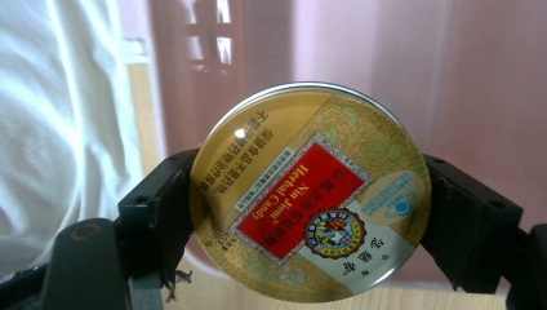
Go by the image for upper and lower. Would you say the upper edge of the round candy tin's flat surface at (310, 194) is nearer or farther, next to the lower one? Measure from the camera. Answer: Nearer.
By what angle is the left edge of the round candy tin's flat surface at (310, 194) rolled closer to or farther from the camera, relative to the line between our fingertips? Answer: Farther by 5 deg.
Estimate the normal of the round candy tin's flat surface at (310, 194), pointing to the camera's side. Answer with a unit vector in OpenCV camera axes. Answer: (-0.08, 0.28, -0.96)
